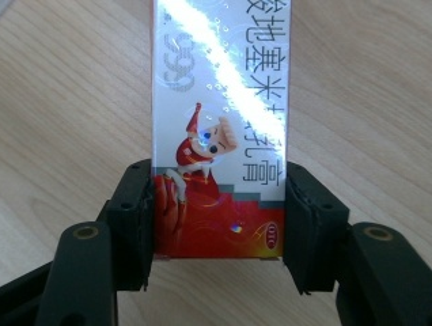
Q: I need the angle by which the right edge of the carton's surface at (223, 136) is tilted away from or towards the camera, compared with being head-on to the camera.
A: 6 deg away from the camera
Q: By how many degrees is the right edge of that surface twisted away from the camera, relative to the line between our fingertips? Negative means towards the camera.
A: -2
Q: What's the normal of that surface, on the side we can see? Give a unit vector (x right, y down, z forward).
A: (0.07, 0.06, -1.00)
